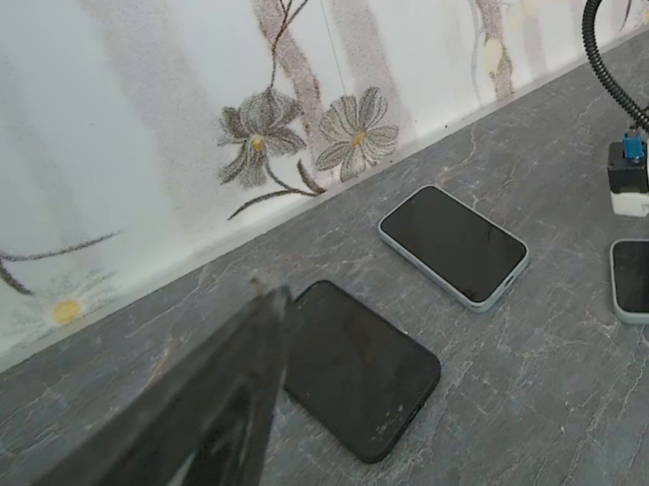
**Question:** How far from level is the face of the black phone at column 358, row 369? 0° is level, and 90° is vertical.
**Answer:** 1 deg

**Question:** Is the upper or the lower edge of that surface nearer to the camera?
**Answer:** Lower

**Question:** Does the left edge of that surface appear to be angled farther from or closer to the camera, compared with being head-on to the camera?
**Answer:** Farther

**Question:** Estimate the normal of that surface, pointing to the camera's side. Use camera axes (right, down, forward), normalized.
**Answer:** x=-0.27, y=-0.69, z=-0.67

